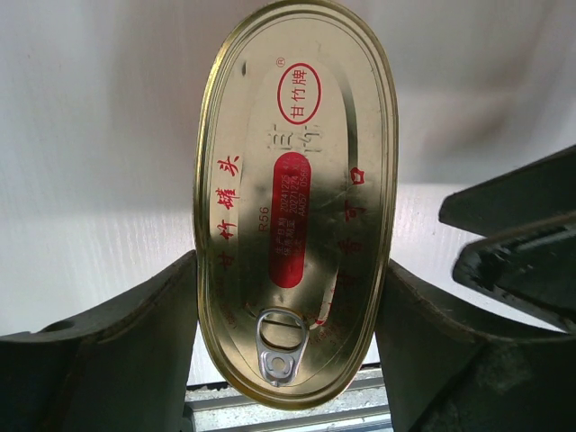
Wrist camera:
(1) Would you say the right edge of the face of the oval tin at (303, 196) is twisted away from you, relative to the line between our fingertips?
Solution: no
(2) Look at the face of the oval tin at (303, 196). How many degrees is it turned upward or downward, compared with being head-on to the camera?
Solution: 6 degrees down
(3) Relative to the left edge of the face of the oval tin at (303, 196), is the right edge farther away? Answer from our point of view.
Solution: no
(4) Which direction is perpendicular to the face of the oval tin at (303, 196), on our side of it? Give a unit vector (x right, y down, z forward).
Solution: (-0.19, 0.15, -0.97)
